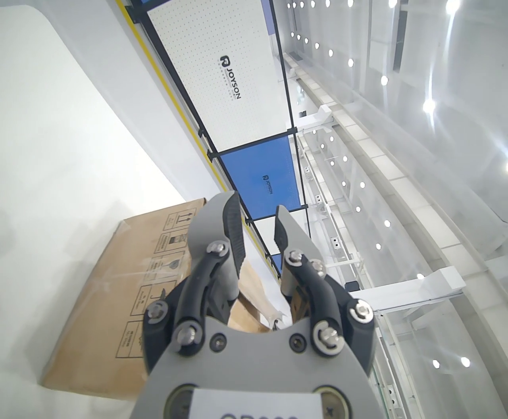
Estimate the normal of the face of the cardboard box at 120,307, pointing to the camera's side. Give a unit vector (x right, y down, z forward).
(-0.31, -0.67, -0.68)

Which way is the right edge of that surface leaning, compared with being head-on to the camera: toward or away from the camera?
toward the camera

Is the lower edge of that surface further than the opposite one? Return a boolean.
false

